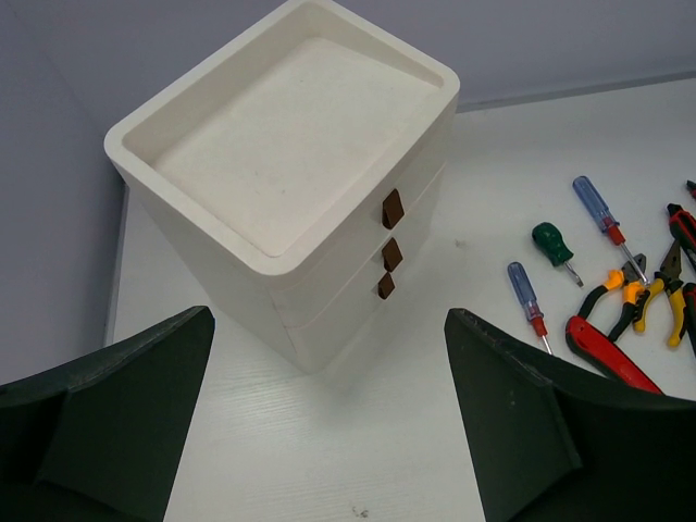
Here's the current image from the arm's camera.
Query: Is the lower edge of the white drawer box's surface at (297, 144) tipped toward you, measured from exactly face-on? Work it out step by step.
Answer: Normal (right, down, forward): [-0.04, -0.50, -0.86]
Result: Yep
